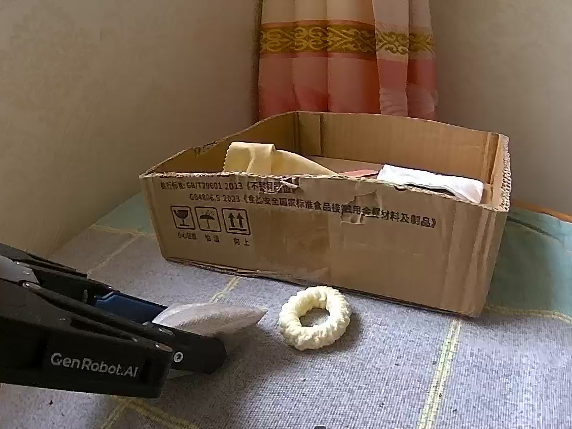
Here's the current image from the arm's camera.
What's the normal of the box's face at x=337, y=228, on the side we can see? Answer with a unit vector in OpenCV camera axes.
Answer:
[-0.45, 0.41, -0.79]
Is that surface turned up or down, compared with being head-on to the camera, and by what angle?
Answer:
28 degrees down
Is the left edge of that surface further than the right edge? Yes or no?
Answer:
yes
